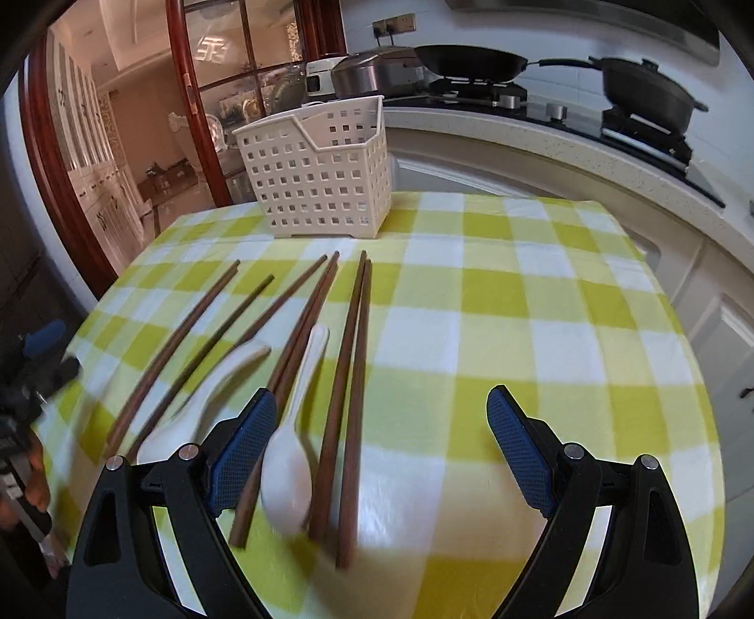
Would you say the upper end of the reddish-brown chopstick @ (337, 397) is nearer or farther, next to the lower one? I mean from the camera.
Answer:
farther
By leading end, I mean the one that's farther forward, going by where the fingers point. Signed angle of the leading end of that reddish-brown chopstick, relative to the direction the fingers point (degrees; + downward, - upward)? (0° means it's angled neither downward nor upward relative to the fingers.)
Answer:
-32
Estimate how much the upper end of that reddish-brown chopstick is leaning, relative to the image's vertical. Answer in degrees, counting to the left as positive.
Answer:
-10
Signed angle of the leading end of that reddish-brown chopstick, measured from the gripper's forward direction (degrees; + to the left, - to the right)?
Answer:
-5
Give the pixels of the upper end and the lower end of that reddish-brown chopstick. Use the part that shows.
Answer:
(365, 250) and (316, 542)
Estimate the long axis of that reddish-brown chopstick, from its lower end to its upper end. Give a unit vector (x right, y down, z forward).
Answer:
[0.08, -0.72, 0.69]
